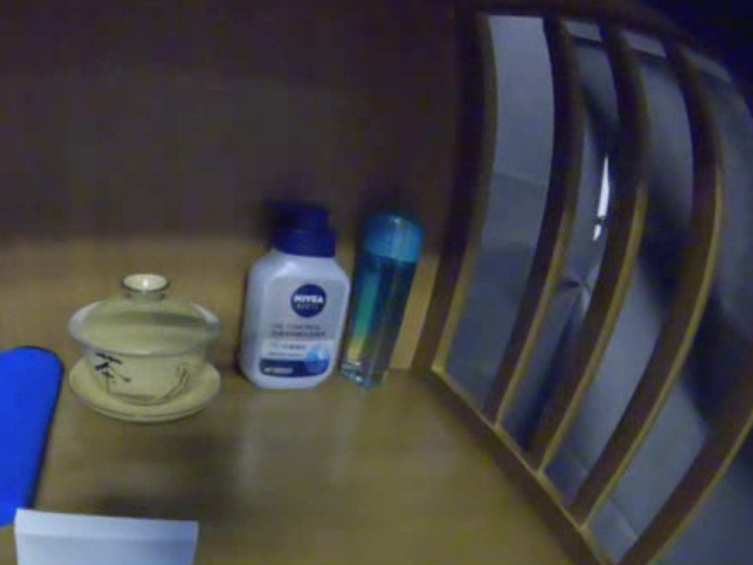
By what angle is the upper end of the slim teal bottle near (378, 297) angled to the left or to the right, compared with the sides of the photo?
to the right by 11°
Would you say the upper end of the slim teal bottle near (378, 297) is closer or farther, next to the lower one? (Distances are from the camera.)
closer
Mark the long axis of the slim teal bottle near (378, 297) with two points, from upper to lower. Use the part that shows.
(393, 212) and (358, 384)
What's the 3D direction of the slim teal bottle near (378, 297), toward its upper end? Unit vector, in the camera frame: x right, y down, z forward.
(0.20, -0.93, -0.31)
